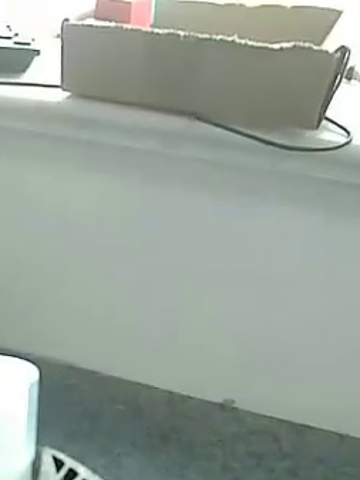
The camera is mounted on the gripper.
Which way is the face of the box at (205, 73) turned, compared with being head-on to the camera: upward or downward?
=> downward
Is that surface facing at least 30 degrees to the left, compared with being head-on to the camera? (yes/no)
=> no
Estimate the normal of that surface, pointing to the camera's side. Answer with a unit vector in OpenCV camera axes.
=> x=-0.32, y=0.57, z=-0.76
